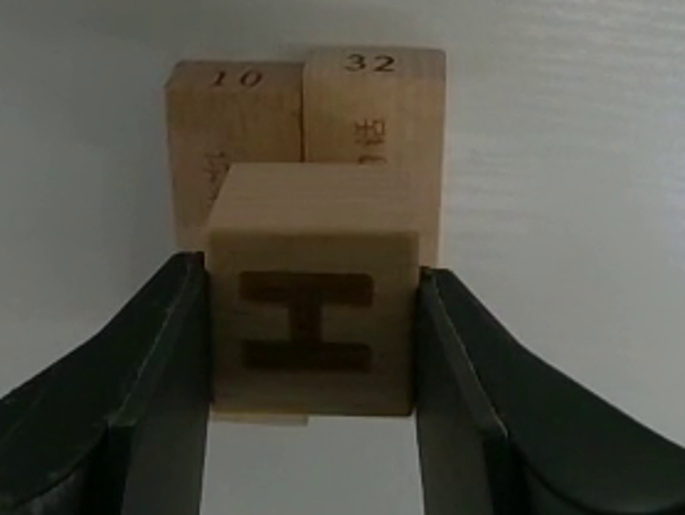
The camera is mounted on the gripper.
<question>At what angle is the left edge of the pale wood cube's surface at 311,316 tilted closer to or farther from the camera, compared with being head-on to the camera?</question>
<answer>3 degrees farther from the camera</answer>
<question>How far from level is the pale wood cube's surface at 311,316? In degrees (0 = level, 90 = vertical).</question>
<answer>9 degrees</answer>
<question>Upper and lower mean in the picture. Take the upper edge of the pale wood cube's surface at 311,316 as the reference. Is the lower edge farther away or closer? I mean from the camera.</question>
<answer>farther away</answer>
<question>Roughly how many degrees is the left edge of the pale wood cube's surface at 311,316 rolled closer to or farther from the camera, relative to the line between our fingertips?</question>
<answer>2 degrees farther from the camera</answer>
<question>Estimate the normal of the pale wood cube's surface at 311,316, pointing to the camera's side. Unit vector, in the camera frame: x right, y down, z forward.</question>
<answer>[-0.02, 0.40, -0.92]</answer>
